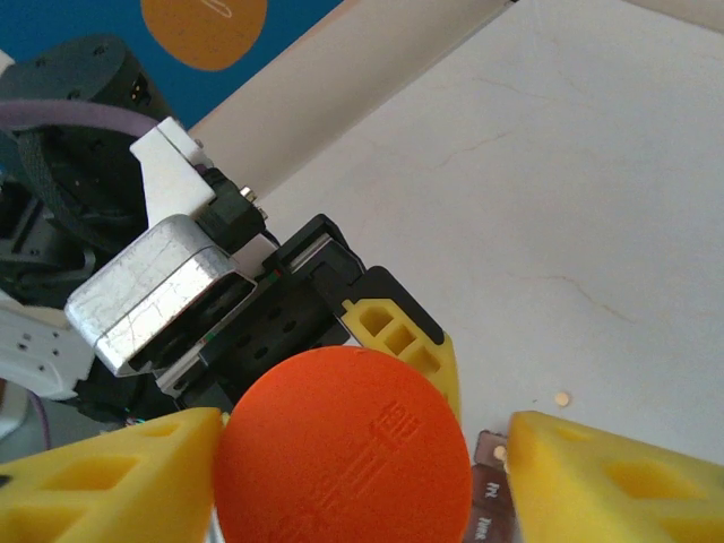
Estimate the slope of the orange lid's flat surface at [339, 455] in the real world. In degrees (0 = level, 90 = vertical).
33 degrees
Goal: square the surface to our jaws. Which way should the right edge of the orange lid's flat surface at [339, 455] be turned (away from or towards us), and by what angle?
turn it towards us by 1 degree
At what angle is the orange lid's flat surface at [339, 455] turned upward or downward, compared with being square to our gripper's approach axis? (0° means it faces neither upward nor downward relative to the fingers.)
up by 41 degrees
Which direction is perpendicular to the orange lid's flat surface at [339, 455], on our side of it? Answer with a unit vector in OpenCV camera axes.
(0.02, -0.25, -0.97)
